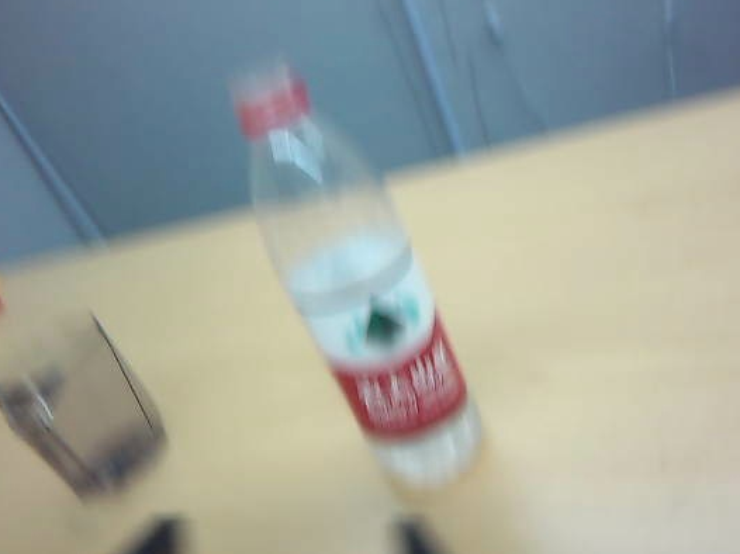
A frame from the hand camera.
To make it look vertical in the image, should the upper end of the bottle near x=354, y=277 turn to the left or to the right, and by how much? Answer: turn it 25 degrees right
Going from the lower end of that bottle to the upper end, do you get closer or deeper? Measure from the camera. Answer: closer
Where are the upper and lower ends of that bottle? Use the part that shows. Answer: x=258, y=70 and x=448, y=480
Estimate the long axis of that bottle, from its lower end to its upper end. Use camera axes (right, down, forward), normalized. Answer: (-0.39, -0.85, -0.35)
